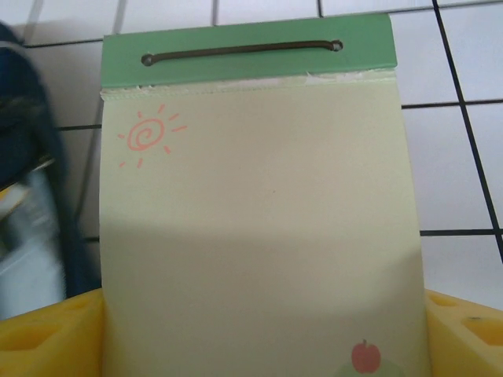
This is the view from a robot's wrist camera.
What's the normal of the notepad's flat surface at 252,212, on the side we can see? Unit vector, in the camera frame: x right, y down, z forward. x=-0.07, y=-0.21, z=-0.97
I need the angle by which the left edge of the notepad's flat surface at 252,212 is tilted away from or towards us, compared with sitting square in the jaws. away by 3 deg
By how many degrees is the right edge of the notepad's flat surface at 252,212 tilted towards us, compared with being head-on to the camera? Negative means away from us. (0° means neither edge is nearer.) 4
